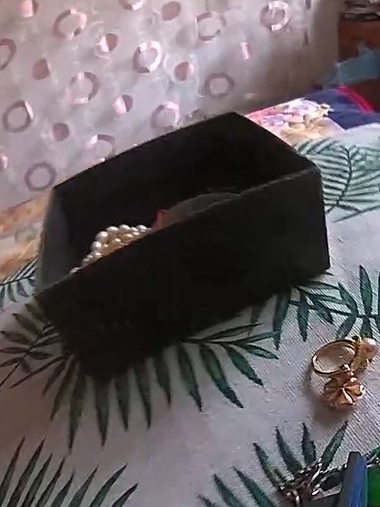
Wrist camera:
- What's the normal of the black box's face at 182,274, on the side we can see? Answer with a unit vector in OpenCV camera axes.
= x=0.24, y=0.48, z=-0.84
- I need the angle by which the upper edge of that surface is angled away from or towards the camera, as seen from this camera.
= towards by 32 degrees
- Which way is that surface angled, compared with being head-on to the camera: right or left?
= right
